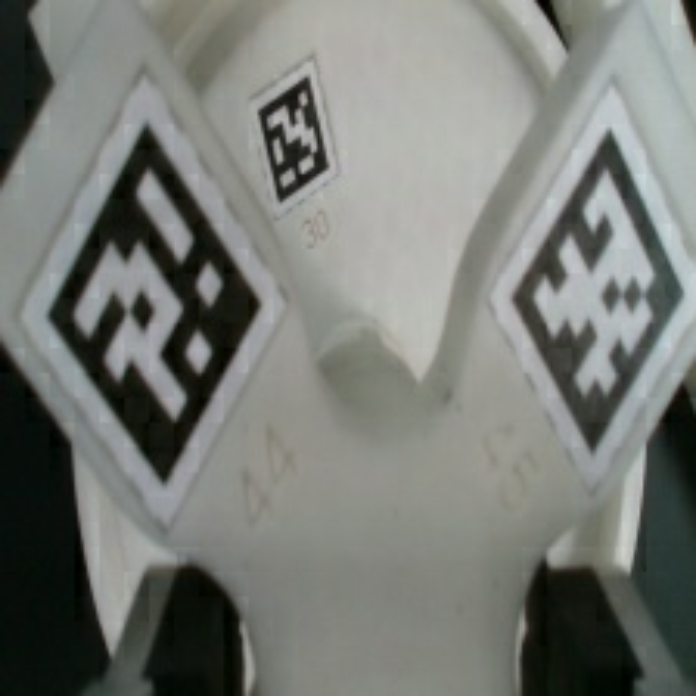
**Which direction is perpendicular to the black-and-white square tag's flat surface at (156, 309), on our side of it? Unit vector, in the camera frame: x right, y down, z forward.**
x=0.11, y=0.17, z=-0.98

